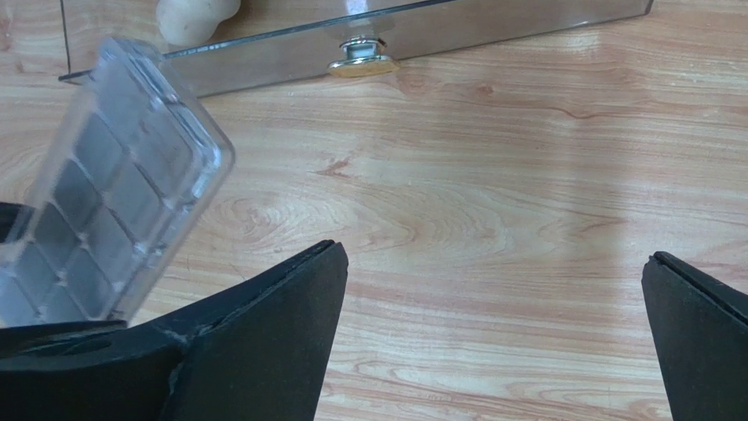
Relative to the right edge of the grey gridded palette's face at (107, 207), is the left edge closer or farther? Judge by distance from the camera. Farther.
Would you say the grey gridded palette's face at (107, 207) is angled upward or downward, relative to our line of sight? Downward.
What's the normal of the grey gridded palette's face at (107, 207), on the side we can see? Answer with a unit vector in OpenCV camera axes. (-0.52, 0.20, -0.83)
